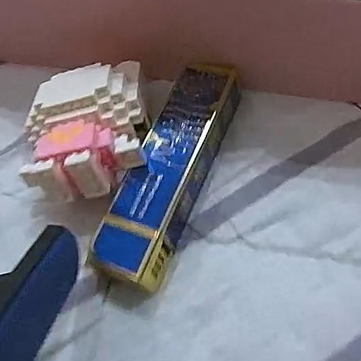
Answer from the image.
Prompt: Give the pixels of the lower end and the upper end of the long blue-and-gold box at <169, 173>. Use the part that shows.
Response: <123, 284> and <219, 63>

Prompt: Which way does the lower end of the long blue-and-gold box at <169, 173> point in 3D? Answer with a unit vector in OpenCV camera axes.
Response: [-0.36, 0.86, -0.37]

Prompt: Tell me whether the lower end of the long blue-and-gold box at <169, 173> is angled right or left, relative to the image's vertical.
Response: left

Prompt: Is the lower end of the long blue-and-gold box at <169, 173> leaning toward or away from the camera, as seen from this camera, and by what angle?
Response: 24° toward

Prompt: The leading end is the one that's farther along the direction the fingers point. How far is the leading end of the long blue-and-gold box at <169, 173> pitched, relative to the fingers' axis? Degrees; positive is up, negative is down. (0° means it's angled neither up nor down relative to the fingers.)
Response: 41

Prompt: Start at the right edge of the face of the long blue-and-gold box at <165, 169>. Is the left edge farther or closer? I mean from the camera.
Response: farther

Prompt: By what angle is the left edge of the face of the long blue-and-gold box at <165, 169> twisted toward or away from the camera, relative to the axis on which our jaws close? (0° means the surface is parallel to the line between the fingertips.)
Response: 6° away

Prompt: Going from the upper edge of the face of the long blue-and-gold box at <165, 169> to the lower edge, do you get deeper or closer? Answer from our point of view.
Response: closer

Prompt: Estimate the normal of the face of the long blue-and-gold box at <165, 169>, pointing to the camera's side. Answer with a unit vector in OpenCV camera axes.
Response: [-0.21, -0.48, -0.85]

